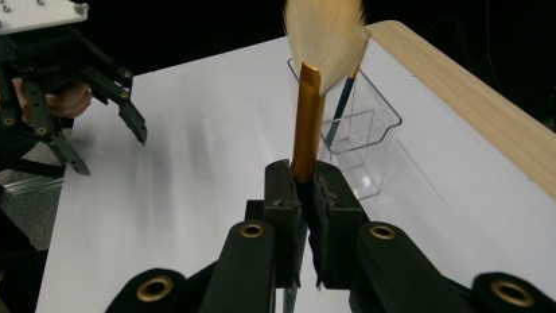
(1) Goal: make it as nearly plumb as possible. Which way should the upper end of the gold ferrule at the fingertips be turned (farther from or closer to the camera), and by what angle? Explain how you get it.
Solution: Ends: upper (x=313, y=63); lower (x=304, y=181)
Axis, lower to upper (right, down, forward): (0.02, -0.89, -0.46)
Up: (-0.10, -0.65, -0.76)
Result: Turn it 23 degrees closer to the camera.
